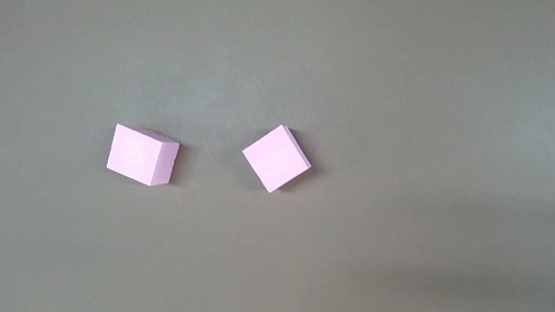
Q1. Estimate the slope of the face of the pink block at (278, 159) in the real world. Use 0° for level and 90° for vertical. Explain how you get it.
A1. Normal (right, down, forward): (-0.16, 0.03, -0.99)
Up: (-0.16, 0.01, -0.99)
Result: 1 degree

